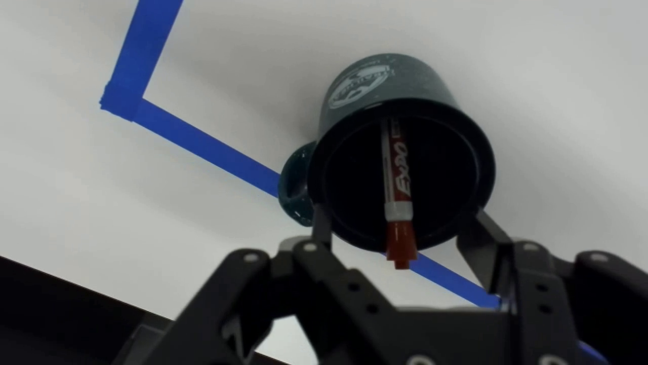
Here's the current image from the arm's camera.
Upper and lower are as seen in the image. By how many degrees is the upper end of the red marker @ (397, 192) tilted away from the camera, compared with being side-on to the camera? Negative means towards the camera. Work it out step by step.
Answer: Ends: upper (392, 117); lower (402, 269)
Axis, lower to upper (right, down, forward): (-0.03, -0.99, 0.16)
Result: 7
